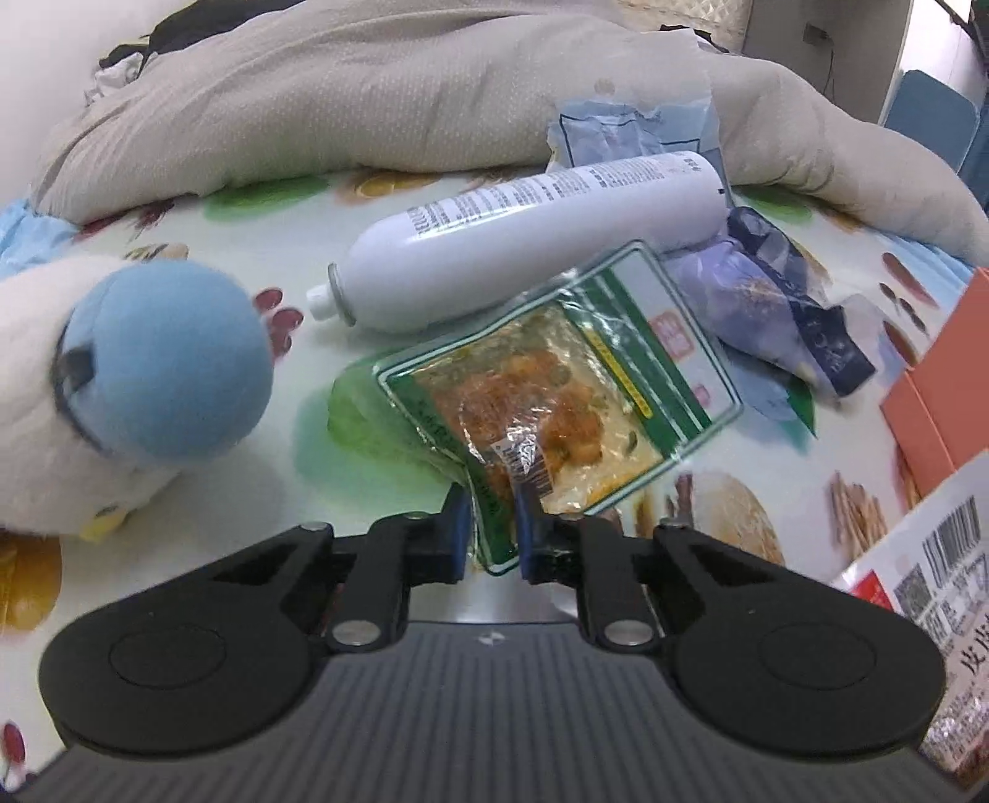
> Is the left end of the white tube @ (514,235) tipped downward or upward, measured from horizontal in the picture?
Down
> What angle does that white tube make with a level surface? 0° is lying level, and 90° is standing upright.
11 degrees
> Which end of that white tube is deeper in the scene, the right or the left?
Right
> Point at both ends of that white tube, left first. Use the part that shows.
(312,313) and (720,178)
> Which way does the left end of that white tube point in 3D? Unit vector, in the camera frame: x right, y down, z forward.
x=-0.91, y=0.39, z=-0.13
